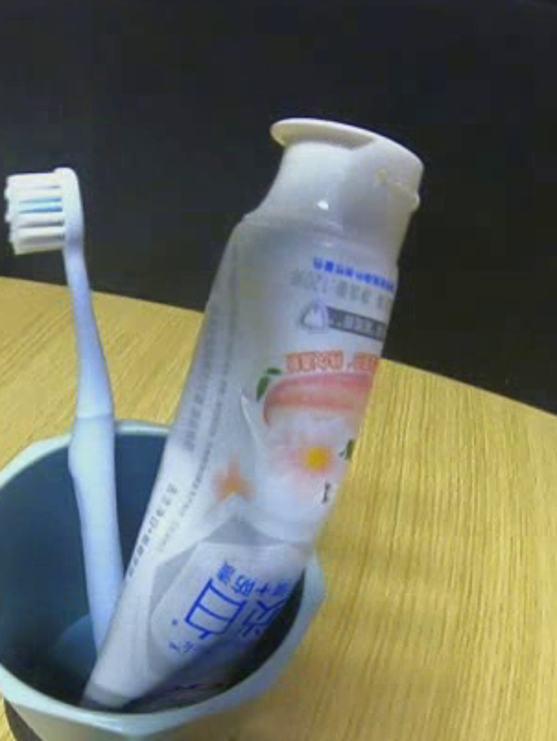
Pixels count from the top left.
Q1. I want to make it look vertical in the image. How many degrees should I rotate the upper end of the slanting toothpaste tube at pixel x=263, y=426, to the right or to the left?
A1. turn it 20 degrees left

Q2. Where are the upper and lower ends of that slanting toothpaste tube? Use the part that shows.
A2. x=356, y=127 and x=143, y=722

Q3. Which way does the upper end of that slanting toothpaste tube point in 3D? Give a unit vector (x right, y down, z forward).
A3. [0.30, -0.95, -0.04]

